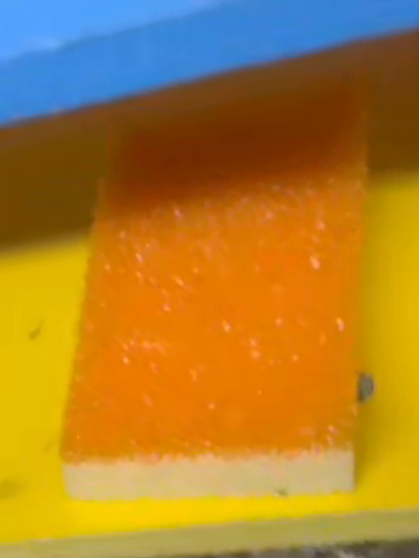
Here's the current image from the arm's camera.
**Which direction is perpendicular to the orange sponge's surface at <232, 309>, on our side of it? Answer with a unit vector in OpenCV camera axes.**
[-0.10, -0.69, -0.72]

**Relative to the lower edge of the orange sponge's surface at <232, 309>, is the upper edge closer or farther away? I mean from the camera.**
Farther away.

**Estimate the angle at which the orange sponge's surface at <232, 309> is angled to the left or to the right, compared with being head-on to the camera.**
Left by 7°.

